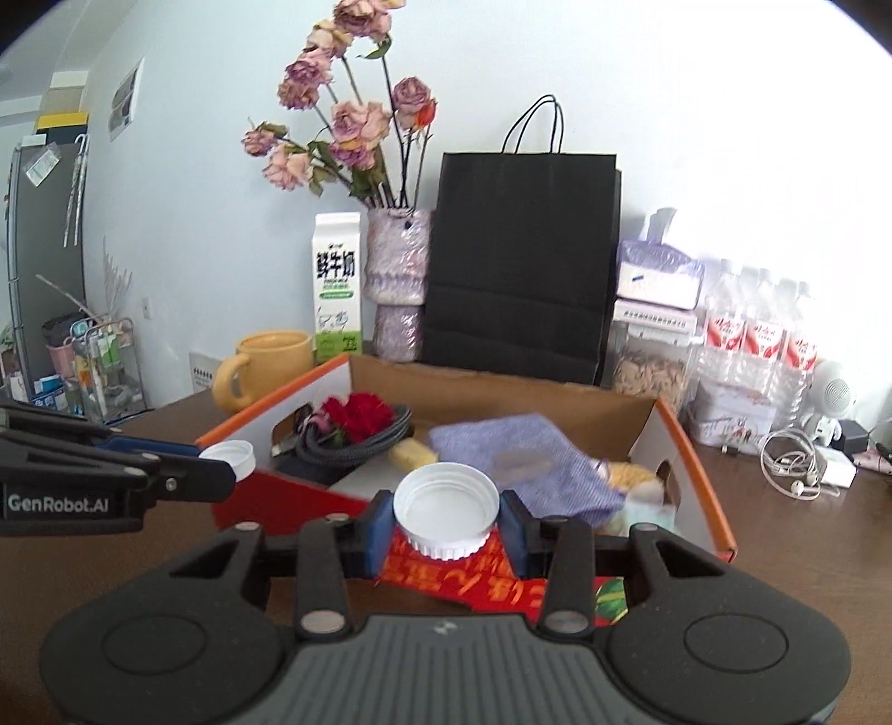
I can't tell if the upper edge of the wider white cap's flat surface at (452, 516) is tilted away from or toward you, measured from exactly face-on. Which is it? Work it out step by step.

Normal (right, down, forward): x=-0.09, y=-0.84, z=-0.53
Result: away from me

